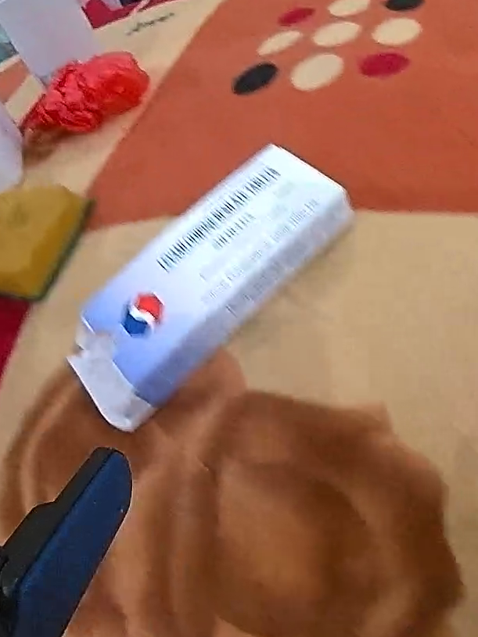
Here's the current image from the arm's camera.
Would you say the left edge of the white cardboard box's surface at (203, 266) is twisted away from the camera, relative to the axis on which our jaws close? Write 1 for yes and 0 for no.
1
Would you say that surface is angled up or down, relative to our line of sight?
up
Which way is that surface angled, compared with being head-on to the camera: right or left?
left
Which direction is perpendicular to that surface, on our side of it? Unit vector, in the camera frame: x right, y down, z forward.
(-0.29, -0.44, -0.85)
